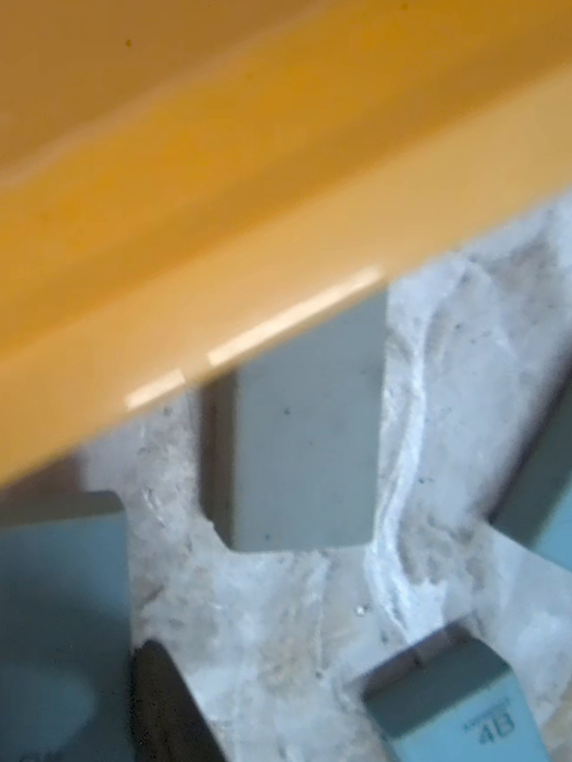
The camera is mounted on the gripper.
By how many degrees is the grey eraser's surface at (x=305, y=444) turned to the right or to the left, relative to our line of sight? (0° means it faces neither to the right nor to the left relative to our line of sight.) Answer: 28° right
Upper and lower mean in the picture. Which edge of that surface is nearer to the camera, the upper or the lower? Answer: Upper
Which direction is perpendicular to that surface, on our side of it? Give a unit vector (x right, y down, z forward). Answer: x=0.44, y=0.20, z=-0.88
